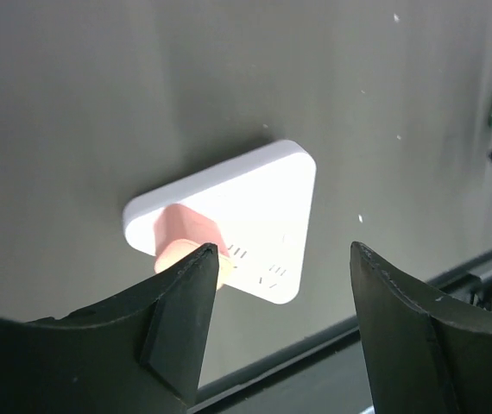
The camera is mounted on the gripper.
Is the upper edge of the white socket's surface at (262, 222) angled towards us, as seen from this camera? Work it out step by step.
Normal (right, down, forward): [0.32, 0.45, -0.84]
Result: yes
